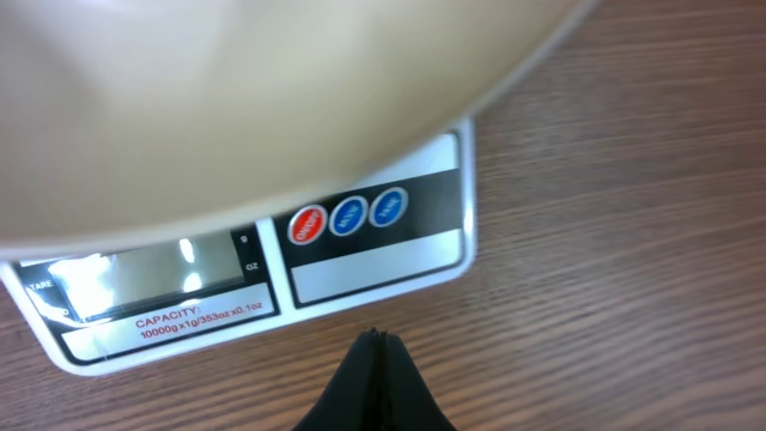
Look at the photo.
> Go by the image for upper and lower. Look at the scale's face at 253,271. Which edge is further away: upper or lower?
Lower
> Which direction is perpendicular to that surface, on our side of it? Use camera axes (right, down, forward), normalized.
[0.27, 0.33, -0.90]
